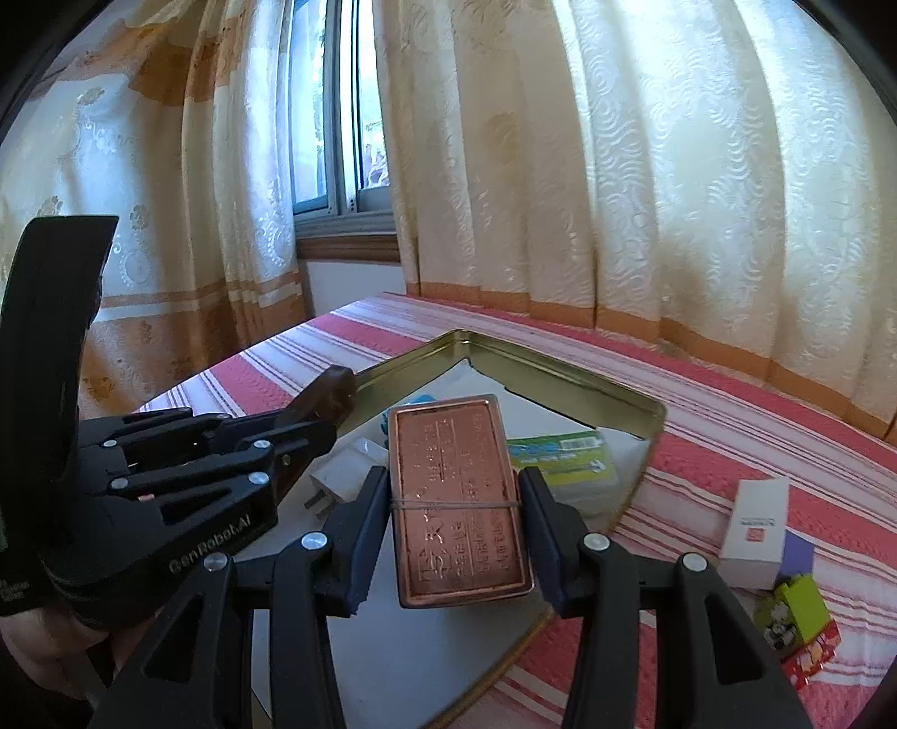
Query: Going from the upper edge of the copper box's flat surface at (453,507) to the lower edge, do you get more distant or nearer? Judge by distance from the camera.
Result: nearer
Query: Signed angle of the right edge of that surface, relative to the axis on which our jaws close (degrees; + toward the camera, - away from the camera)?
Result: 4
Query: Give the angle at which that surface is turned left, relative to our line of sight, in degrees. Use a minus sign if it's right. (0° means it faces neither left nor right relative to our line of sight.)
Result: 4
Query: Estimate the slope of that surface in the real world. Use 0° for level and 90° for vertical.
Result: 21°
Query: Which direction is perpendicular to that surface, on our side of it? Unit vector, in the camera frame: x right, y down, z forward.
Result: (-0.07, -0.65, -0.75)
